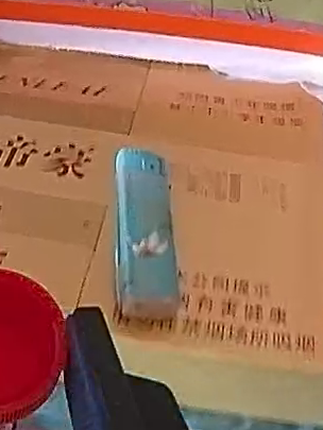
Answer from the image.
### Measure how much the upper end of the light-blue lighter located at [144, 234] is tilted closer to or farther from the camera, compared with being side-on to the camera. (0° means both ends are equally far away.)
43° farther from the camera

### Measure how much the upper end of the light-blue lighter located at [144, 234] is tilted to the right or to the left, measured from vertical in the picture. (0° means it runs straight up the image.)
3° to the left

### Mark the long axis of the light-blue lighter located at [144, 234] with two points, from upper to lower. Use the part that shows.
[140, 147] and [148, 322]

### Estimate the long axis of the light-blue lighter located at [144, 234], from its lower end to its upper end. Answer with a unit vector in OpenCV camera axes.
[-0.06, -0.72, 0.69]

